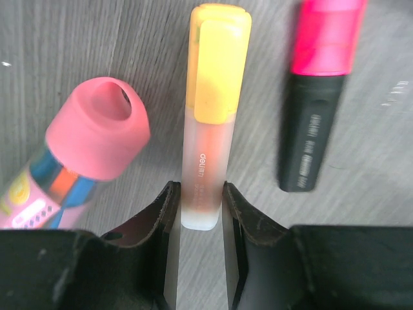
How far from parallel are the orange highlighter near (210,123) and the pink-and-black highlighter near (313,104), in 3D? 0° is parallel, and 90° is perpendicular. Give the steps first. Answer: Ends: lower (199,230); upper (222,4)
Axis, upper to lower (right, down, forward): (-0.08, 0.85, 0.53)
Other ends: upper (336,0); lower (292,192)
Other axis, lower to upper: (0.00, -0.85, -0.52)
Result: 5°
